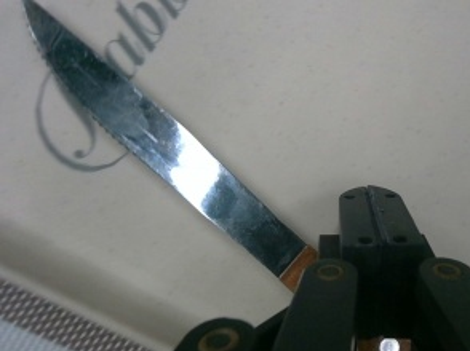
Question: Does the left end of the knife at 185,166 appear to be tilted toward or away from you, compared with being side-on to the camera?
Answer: Away.

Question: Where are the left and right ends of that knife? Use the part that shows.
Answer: 11,7 and 305,277

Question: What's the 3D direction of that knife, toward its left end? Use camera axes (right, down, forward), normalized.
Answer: (-0.71, -0.68, 0.19)

